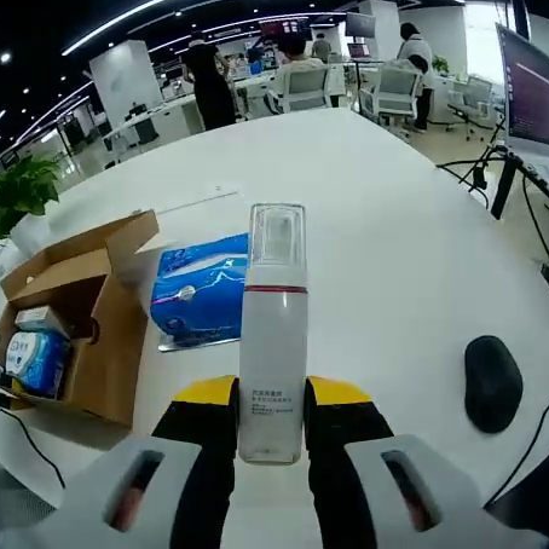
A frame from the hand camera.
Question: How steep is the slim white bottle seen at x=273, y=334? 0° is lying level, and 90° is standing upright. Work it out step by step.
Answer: Ends: lower x=266, y=463; upper x=278, y=204
Axis, upper to lower (right, down, forward): x=-0.04, y=0.97, z=-0.24
Up: x=-0.17, y=-0.65, z=-0.74
Result: 27 deg

